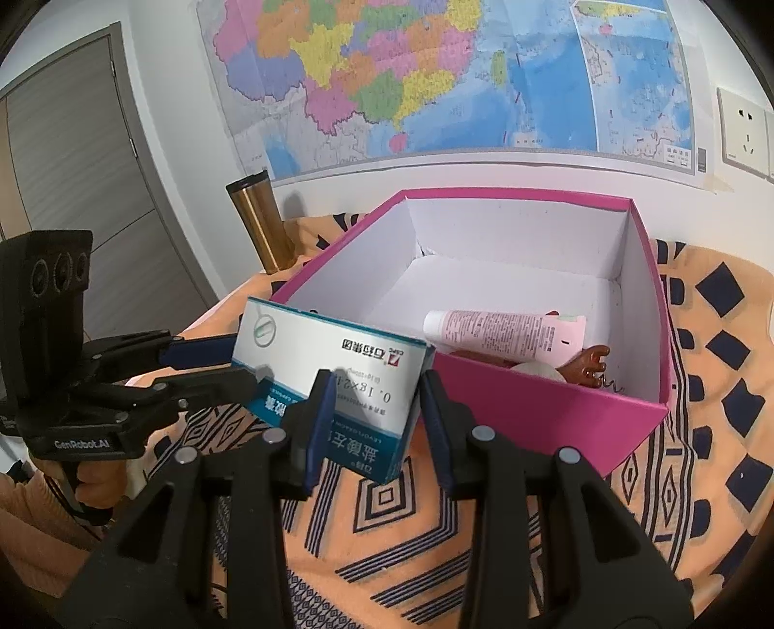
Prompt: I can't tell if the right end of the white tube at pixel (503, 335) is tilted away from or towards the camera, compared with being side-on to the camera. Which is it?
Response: towards

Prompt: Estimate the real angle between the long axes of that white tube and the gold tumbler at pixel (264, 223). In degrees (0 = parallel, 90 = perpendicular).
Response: 83 degrees

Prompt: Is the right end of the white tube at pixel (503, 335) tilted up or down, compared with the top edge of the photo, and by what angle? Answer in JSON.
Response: {"direction": "down", "degrees": 7}

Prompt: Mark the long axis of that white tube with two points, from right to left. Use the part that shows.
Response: (583, 345) and (423, 325)

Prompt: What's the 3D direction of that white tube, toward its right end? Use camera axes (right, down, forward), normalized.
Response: [0.80, 0.10, -0.59]

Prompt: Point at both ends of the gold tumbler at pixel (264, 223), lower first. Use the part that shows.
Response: (284, 270) and (245, 176)

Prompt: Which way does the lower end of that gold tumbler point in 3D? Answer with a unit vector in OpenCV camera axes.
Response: [0.21, 0.75, 0.63]

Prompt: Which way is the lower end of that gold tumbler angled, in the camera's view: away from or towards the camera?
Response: away

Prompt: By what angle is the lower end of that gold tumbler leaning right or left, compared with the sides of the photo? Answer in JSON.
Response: {"direction": "right", "degrees": 23}

